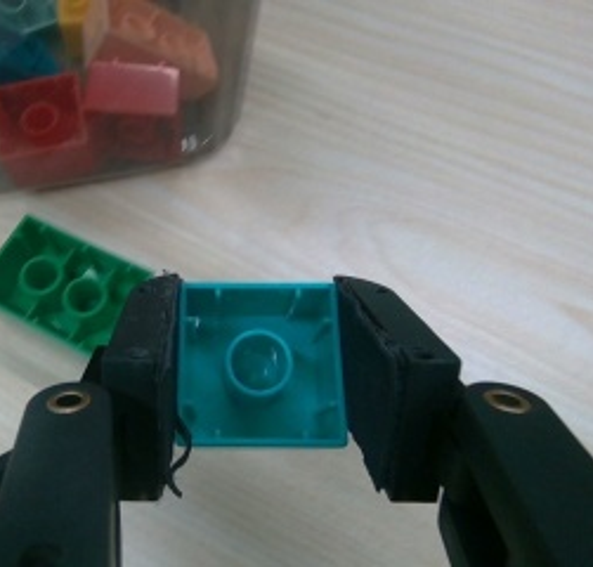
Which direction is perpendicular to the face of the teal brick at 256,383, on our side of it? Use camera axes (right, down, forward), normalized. x=0.15, y=-0.35, z=-0.92
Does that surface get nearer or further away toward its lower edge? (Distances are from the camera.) nearer
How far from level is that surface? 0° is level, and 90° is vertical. 4 deg
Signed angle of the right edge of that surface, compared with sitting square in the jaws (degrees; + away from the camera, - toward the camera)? 0
